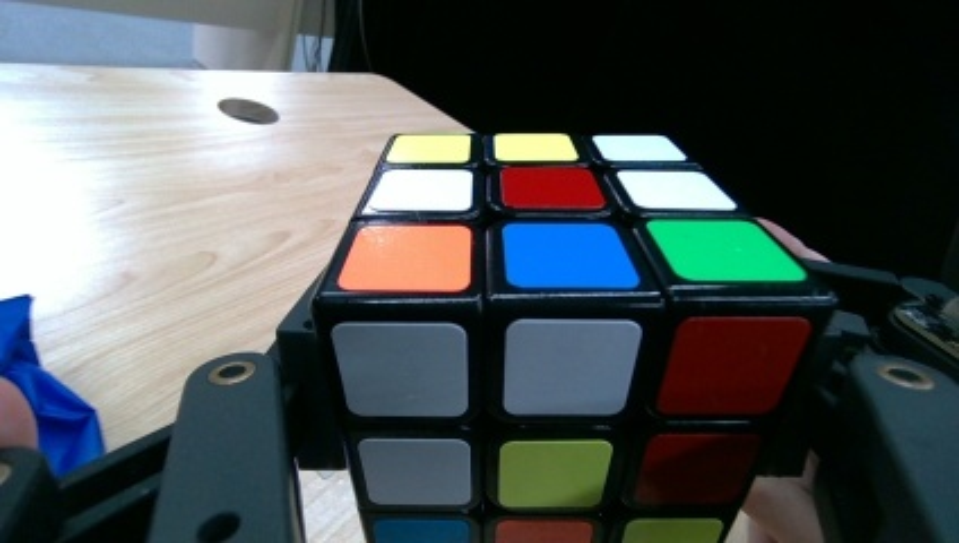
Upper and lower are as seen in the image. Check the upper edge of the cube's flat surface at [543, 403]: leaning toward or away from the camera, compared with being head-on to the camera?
toward
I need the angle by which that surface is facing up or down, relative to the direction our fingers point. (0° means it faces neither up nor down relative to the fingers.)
down by 11 degrees
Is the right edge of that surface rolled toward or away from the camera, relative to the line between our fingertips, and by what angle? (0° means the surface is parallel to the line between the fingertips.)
toward by 2 degrees
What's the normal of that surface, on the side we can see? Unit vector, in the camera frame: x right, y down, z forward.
[-0.03, 0.47, -0.88]
